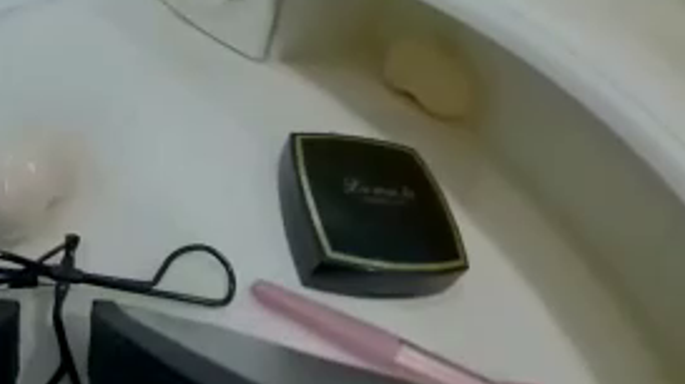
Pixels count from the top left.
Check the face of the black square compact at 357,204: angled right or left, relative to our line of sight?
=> Right
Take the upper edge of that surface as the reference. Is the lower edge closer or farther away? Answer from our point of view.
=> Closer
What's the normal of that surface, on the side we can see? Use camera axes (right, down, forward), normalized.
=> [0.41, -0.63, -0.66]
